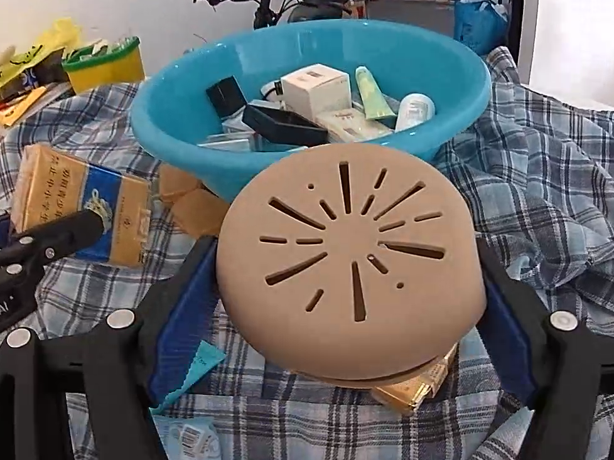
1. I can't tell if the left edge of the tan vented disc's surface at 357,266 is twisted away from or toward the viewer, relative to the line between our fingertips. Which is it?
Away from the viewer
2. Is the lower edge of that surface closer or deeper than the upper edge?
Closer
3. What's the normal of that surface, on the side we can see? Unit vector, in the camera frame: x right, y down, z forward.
(-0.21, -0.56, -0.80)
